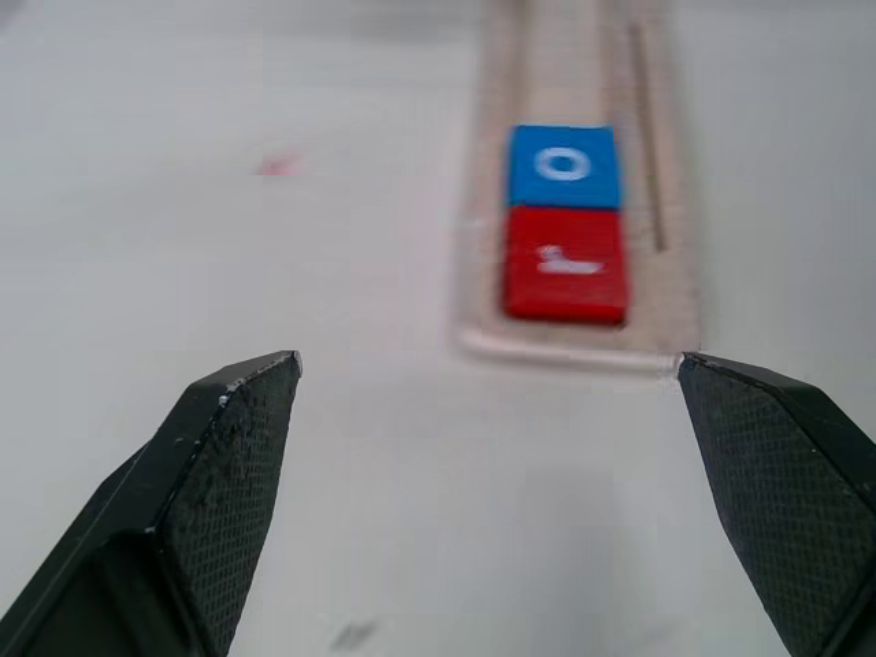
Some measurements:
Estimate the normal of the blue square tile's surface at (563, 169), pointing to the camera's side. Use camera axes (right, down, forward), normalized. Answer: x=0.01, y=-0.46, z=-0.89
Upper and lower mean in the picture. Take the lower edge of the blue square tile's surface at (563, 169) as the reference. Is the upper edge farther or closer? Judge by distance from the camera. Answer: Farther
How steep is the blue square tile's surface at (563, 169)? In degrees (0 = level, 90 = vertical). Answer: 2°
